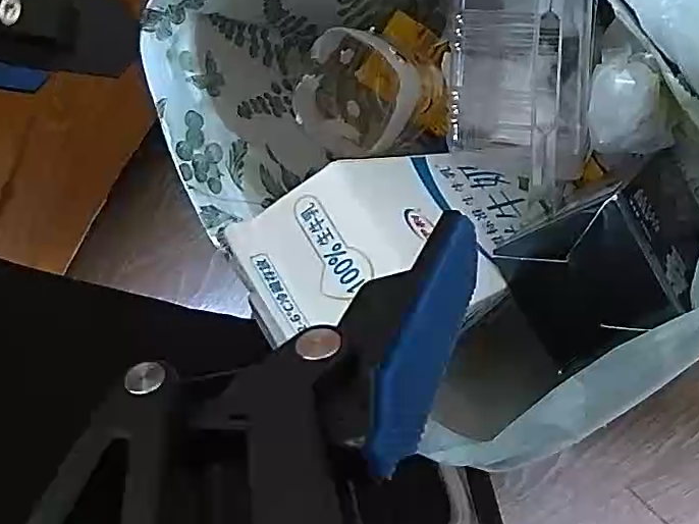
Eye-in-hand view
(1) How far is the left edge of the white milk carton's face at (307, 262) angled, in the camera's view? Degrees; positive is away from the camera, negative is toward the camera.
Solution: 16
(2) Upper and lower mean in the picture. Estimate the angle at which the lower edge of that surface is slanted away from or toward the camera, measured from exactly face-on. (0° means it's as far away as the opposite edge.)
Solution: 8 degrees toward
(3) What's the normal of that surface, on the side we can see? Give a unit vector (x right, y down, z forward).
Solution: x=-0.21, y=-0.13, z=-0.97
